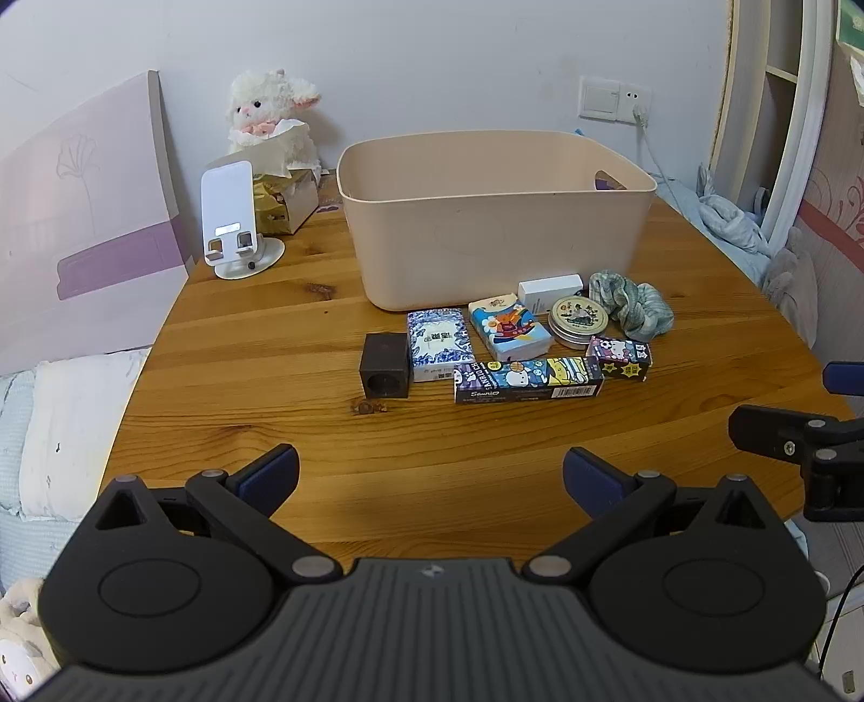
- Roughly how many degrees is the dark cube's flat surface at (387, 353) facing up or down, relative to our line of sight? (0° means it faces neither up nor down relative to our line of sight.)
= 46° up
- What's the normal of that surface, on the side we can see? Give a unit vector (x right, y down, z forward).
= x=-0.07, y=-0.72, z=-0.69
